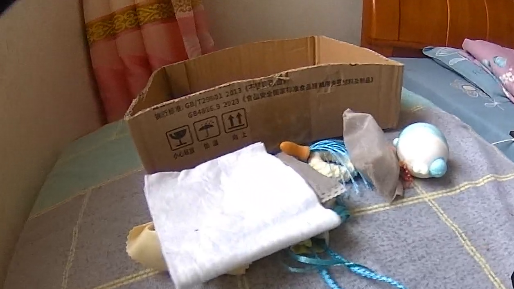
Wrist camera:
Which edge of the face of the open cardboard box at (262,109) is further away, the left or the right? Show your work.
Normal (right, down, forward): x=0.21, y=0.43, z=-0.88
Result: Right.
